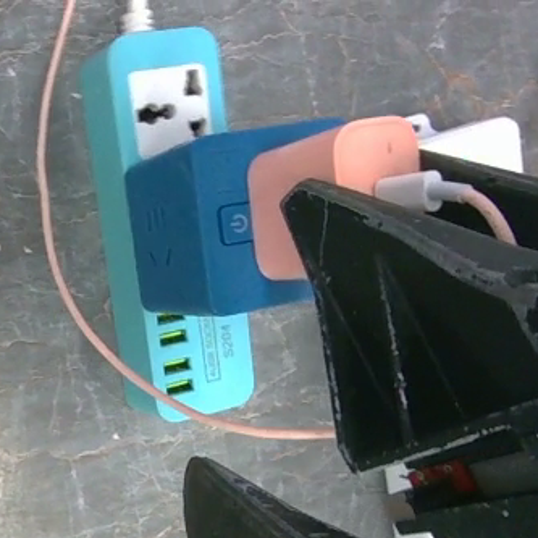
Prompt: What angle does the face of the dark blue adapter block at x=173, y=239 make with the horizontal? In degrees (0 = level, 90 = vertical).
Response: 90 deg.

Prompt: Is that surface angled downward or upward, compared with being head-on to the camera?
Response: Down.

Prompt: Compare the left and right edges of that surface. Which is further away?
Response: Left.

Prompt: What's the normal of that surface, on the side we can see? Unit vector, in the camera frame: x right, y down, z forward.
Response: [-0.80, 0.14, -0.58]

